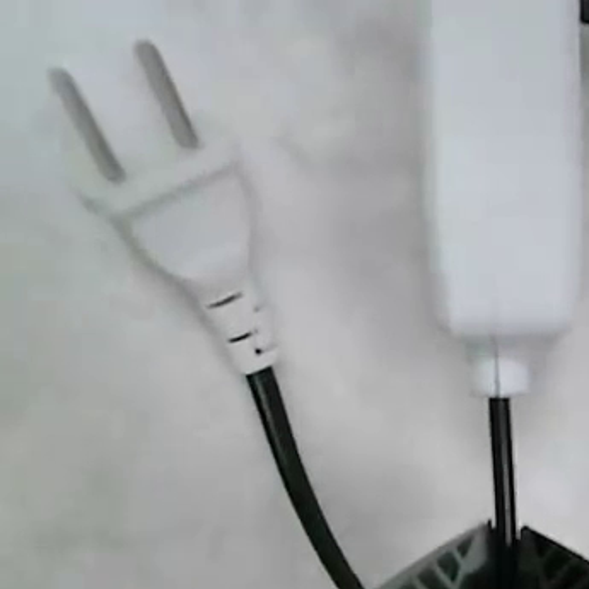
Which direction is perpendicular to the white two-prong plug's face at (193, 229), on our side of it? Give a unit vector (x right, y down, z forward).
[-0.35, 0.15, -0.93]

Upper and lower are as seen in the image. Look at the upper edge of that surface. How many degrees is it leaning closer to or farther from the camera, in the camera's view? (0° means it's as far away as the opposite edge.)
5 degrees closer to the camera

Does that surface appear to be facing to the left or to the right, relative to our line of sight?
to the left

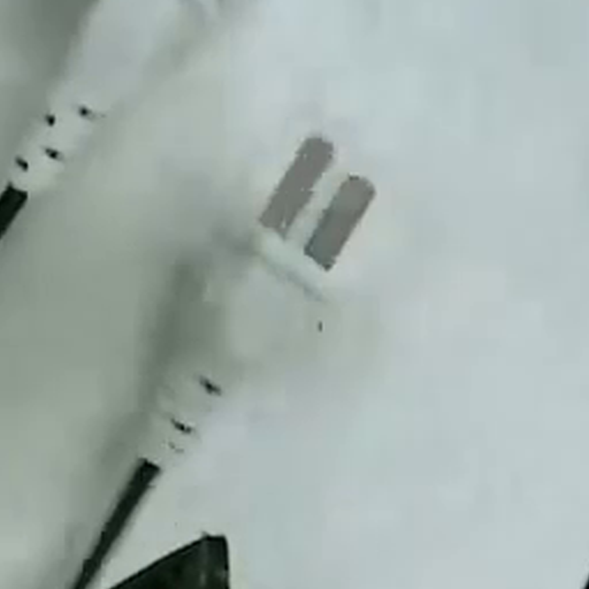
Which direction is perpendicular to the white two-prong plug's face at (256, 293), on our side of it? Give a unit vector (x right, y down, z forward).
[0.01, 0.04, -1.00]

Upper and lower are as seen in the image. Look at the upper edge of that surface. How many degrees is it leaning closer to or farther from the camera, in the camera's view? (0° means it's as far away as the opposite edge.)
2 degrees closer to the camera

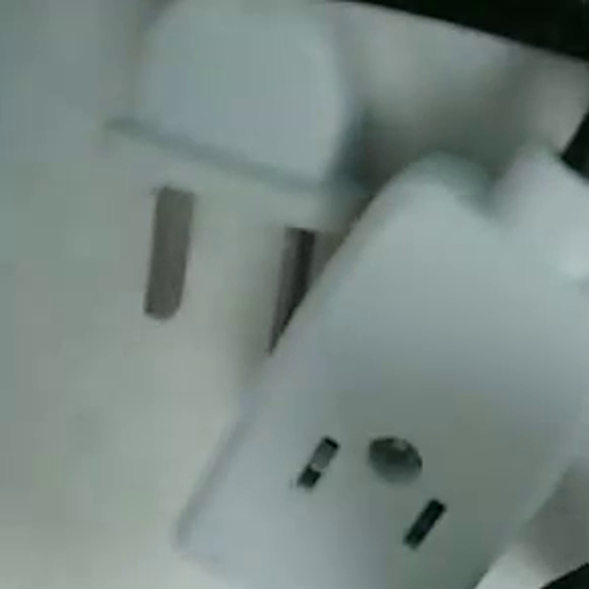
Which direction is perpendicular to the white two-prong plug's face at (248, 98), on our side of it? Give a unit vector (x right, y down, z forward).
[-0.36, 0.27, -0.89]

